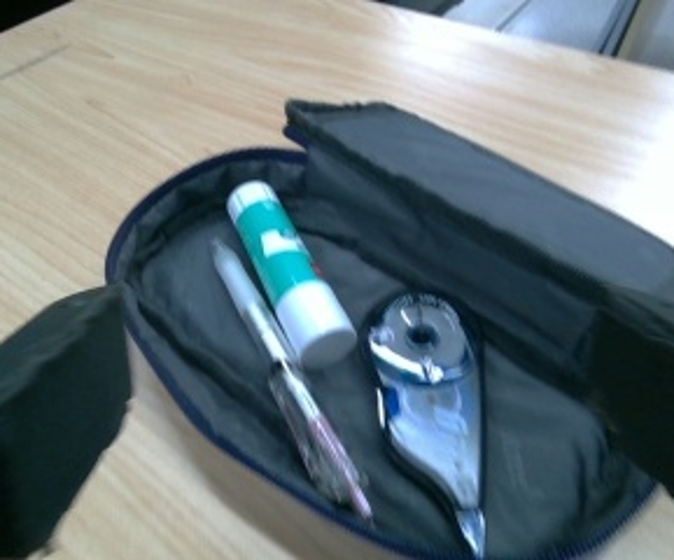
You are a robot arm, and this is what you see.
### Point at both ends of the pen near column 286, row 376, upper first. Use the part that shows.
column 218, row 238 and column 360, row 526

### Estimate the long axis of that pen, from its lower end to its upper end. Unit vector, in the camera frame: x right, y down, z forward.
(-0.46, -0.72, 0.52)

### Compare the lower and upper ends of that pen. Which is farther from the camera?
Upper

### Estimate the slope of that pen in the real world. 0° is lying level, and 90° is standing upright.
3°

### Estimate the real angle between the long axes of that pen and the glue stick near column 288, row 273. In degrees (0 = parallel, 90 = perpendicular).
3°

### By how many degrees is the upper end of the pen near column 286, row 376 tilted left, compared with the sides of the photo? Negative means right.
26

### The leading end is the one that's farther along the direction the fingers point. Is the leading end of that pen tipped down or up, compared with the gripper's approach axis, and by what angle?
35° up

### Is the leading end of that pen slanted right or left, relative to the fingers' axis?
Left

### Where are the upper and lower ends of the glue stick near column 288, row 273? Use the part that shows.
column 242, row 185 and column 334, row 361

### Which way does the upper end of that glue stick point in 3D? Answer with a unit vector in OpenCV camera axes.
(-0.42, -0.72, 0.55)

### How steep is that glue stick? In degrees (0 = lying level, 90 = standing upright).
2°

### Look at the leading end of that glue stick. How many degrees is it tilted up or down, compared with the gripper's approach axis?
33° up

